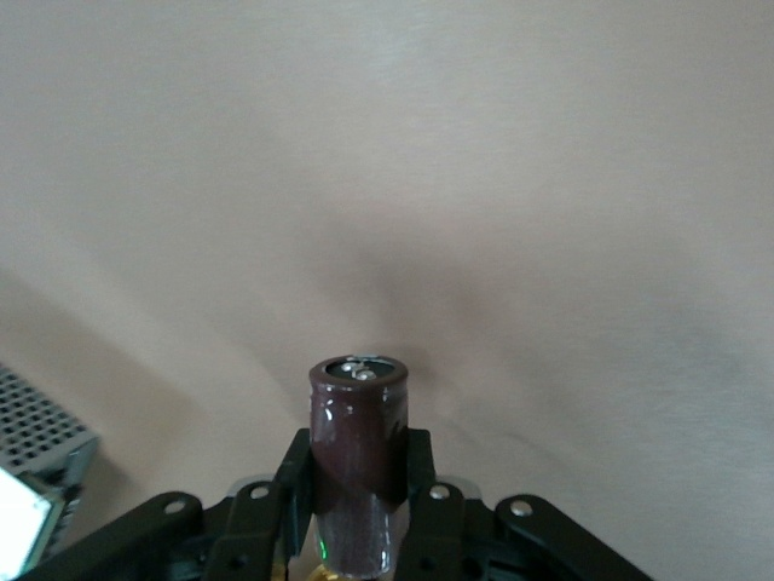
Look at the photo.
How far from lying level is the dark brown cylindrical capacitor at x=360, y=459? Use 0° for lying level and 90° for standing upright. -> 3°
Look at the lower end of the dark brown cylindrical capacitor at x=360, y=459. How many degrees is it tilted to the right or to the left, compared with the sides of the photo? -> 0°
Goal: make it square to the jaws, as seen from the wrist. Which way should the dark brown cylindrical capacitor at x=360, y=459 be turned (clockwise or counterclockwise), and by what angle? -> Turn it 2° CCW
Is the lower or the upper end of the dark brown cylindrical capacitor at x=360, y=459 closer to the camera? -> Upper
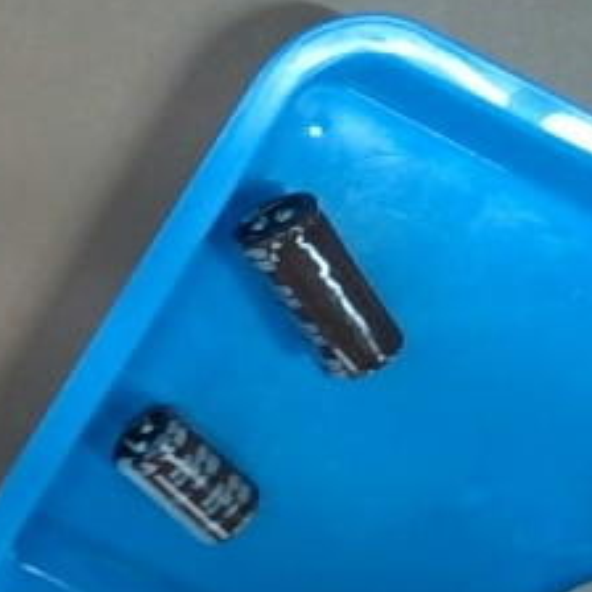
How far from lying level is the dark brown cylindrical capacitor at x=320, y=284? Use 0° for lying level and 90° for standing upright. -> 1°
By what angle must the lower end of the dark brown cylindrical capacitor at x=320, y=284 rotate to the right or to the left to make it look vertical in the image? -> Turn it 34° left
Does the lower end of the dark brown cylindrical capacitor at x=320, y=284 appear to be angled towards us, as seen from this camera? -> No
